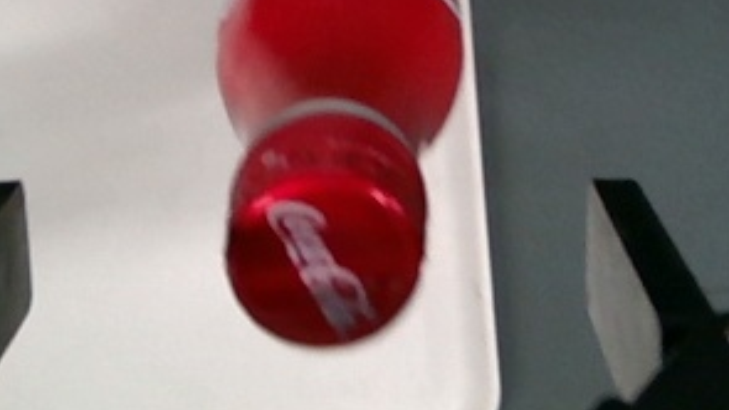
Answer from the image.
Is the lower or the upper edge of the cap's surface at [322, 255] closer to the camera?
the upper edge
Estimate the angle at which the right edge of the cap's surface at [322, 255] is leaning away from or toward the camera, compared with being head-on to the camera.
6° toward the camera
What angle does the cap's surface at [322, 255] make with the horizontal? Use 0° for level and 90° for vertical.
7°
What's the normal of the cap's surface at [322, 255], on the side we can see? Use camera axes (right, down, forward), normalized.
[-0.06, 0.40, -0.92]
